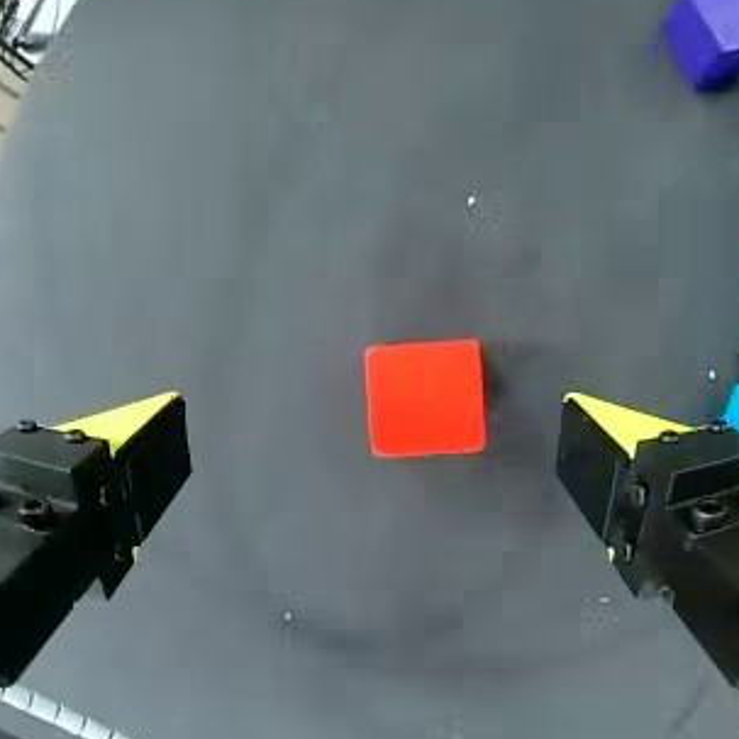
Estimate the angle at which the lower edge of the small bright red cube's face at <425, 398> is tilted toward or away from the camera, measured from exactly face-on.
Away by 6 deg
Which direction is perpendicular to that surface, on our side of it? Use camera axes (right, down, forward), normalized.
(-0.15, 0.05, -0.99)
